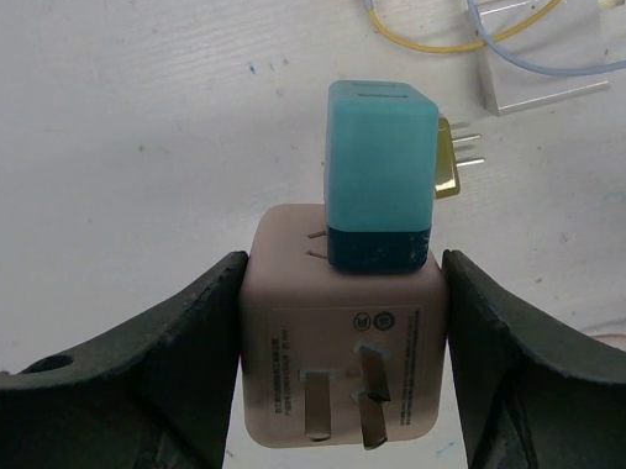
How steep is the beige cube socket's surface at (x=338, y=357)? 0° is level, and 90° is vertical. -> 7°.
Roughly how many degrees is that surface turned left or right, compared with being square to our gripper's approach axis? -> 7° right.
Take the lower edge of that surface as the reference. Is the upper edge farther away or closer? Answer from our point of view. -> Closer.
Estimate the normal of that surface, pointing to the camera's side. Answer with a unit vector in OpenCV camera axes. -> x=-0.01, y=0.39, z=-0.92
